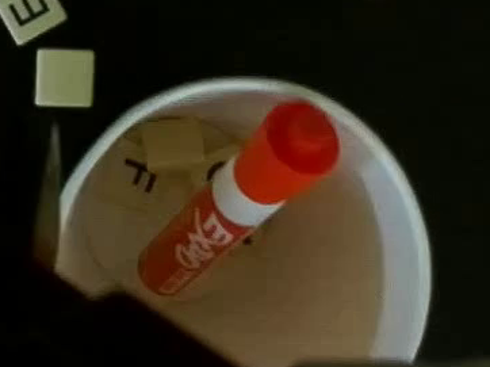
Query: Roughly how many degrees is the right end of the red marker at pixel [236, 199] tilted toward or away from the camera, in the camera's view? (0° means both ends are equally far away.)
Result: toward the camera by 58 degrees
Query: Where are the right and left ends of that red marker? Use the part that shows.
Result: [327, 116] and [144, 284]
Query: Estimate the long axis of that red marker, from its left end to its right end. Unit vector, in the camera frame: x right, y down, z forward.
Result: x=0.41, y=-0.38, z=-0.83
